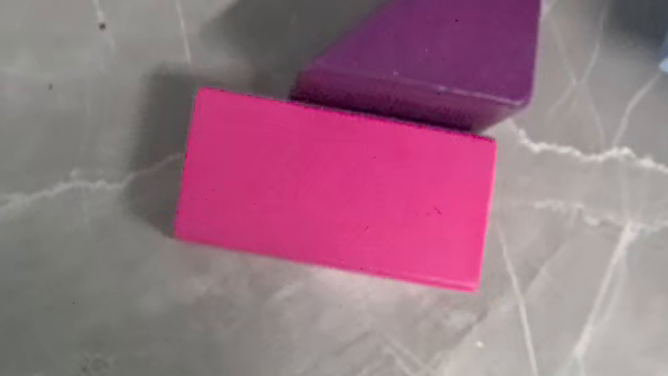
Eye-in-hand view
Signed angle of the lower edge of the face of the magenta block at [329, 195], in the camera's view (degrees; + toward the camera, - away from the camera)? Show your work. Normal (right, down, forward): [0.16, -0.06, -0.99]
Result: 3
